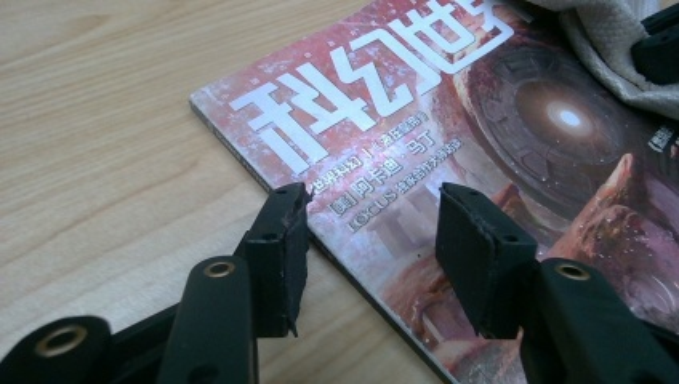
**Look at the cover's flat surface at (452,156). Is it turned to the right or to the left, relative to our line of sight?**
to the right

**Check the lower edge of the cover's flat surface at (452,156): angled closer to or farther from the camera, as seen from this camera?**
closer to the camera

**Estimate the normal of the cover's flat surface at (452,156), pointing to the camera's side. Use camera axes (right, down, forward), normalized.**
(0.12, -0.50, -0.86)

